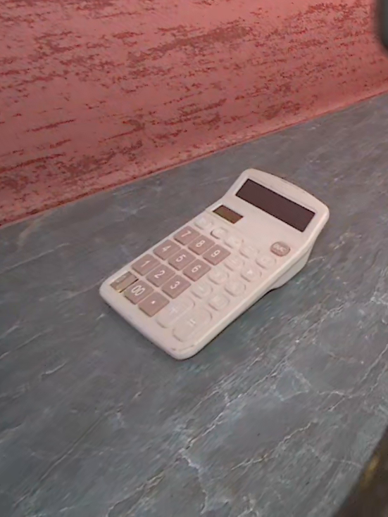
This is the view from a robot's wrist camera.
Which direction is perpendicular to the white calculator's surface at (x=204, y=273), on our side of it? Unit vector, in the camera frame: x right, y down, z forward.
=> (-0.35, -0.68, -0.65)
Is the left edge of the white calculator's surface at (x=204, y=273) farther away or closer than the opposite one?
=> farther away
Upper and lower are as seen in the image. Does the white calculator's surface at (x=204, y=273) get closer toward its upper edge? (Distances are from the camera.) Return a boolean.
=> false
